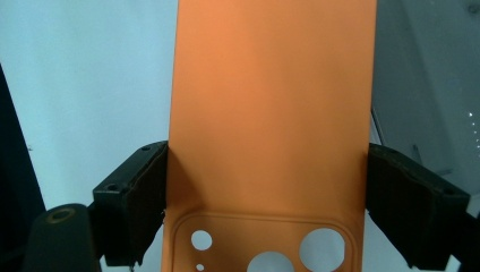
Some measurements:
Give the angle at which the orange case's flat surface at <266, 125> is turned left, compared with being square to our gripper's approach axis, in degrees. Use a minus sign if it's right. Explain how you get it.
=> Normal (right, down, forward): x=-0.02, y=0.01, z=-1.00
Fingers: x=-0.01, y=-0.29, z=0.96
Result: 1
